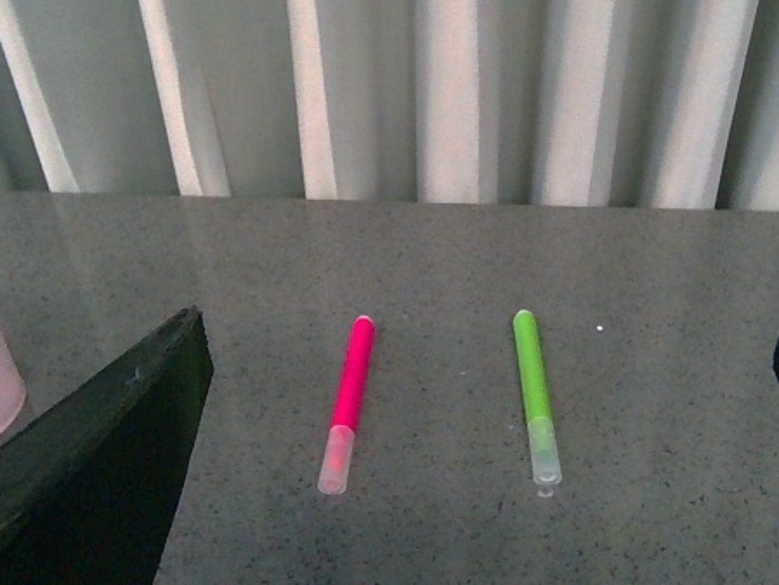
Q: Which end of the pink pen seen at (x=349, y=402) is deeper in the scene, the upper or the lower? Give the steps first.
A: Ends: lower (x=330, y=494); upper (x=366, y=316)
Axis, upper to lower (right, down, forward): [-0.11, 0.64, -0.76]
Result: the upper end
